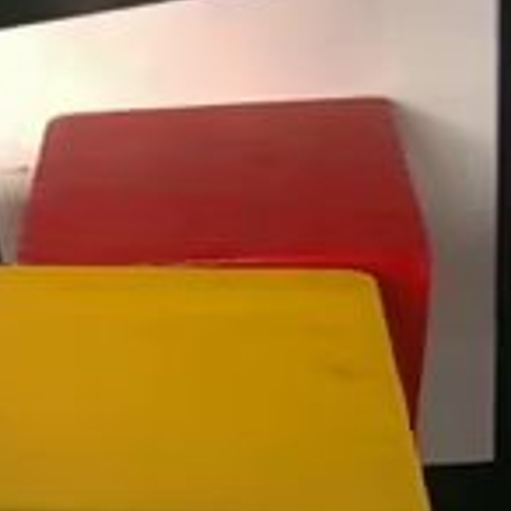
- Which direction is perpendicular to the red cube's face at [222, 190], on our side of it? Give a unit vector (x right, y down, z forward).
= x=-0.01, y=-0.88, z=-0.47
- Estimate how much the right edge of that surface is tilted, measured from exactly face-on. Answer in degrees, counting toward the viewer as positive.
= 3
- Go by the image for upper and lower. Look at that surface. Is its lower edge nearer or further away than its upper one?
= Nearer
